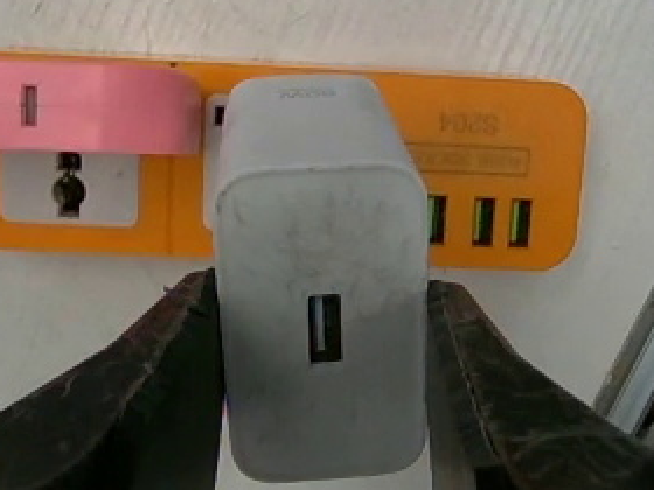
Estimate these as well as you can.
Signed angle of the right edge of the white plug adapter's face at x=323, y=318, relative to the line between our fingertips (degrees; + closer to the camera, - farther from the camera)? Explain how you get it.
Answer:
Normal (right, down, forward): x=0.06, y=0.34, z=-0.94
Line between the fingertips: x=1.00, y=0.00, z=-0.05
Result: -6
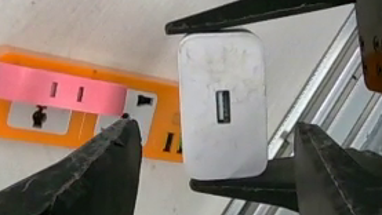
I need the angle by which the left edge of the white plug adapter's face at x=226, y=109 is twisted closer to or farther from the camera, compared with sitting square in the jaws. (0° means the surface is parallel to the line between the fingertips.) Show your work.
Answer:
Normal (right, down, forward): x=-0.03, y=0.18, z=-0.98
Line between the fingertips: x=1.00, y=0.00, z=-0.09
Result: Closer by 3 degrees
